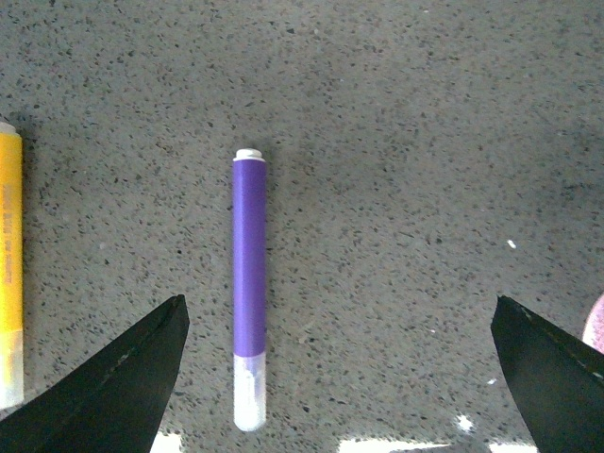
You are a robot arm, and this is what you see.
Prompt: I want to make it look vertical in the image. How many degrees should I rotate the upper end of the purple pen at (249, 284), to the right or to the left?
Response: 0°.

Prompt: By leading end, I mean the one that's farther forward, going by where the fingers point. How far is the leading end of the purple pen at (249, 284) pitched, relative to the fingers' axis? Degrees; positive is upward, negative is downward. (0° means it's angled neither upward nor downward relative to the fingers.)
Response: 60

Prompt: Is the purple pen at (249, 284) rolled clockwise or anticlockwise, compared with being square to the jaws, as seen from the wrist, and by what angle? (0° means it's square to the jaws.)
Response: Anticlockwise by 2°.

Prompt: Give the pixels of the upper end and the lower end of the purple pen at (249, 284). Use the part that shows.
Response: (249, 149) and (249, 431)

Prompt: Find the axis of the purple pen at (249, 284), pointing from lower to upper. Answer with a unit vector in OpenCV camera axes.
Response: x=0.00, y=-1.00, z=0.02

